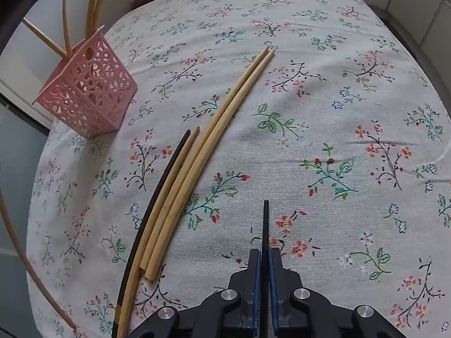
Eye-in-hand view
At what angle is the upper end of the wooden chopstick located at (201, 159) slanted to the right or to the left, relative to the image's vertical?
29° to the right.
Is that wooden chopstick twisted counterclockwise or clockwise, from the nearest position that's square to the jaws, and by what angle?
25° clockwise.
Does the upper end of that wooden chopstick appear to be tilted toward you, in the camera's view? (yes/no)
No.
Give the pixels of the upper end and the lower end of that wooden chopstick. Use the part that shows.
(274, 50) and (148, 279)
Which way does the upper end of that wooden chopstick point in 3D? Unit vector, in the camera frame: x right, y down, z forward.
(0.44, -0.86, 0.26)
